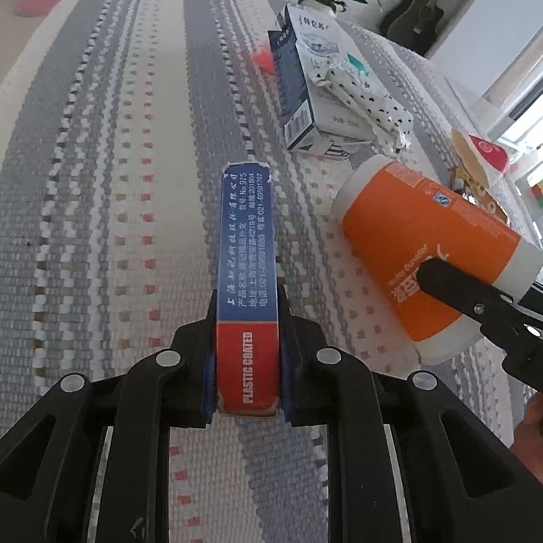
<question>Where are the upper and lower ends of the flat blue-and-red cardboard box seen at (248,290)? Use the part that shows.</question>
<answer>(244,161) and (253,417)</answer>
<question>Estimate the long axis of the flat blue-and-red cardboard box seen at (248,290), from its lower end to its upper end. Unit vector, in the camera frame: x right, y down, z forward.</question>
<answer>(-0.06, -0.96, 0.29)</answer>
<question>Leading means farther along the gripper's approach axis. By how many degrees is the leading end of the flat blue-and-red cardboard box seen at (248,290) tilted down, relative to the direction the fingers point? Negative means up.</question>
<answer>-48</answer>
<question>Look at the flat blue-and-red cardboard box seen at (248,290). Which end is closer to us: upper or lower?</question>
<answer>Lower</answer>
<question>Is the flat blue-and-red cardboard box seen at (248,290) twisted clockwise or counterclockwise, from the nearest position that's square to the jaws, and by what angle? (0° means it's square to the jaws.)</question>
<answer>Counterclockwise by 3°</answer>
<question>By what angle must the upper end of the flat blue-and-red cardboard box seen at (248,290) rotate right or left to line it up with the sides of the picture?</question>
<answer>Turn it right by 2°</answer>
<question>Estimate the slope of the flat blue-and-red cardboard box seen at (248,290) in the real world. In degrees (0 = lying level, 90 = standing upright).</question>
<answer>4°</answer>
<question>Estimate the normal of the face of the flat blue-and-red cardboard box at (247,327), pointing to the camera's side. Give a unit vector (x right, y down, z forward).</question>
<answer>(0.05, -0.31, -0.95)</answer>
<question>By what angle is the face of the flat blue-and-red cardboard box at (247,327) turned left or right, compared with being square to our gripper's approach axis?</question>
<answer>Left by 2°</answer>
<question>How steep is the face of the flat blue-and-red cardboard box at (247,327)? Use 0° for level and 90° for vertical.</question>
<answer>20°</answer>
